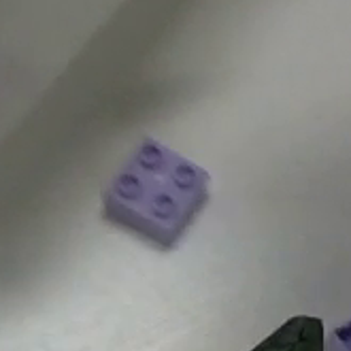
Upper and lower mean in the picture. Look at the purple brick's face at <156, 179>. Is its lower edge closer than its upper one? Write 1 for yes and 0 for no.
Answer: 1
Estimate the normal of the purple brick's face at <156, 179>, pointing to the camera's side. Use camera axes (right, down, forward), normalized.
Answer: [0.05, -0.33, -0.94]
